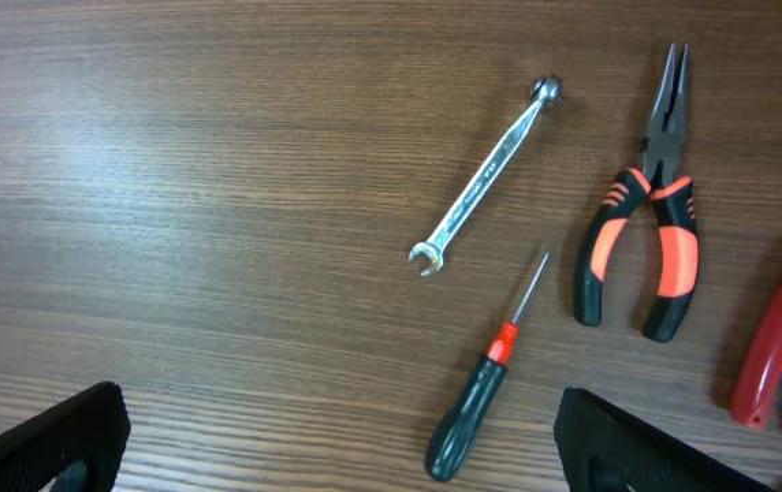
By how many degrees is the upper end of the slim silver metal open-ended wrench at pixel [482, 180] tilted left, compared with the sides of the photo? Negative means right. -36
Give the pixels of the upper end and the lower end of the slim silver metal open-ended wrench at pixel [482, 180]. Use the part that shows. [557, 77] and [416, 270]
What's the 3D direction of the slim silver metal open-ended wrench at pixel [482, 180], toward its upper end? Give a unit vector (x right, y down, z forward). x=0.56, y=-0.80, z=-0.20
